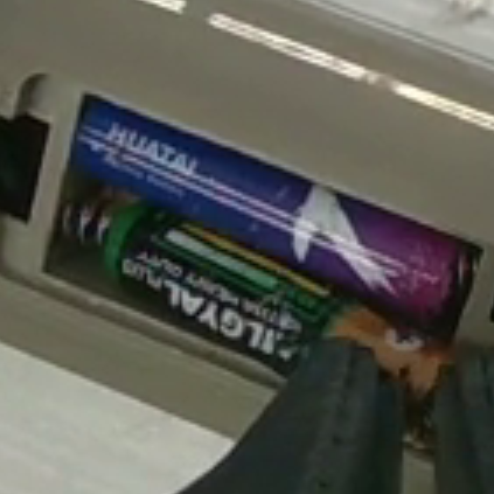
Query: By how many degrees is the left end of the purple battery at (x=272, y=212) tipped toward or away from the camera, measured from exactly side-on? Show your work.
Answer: Ends: left (x=75, y=126); right (x=464, y=296)
Axis, right to left (right, down, forward): x=-0.89, y=-0.40, z=0.25
Result: Away by 14°.
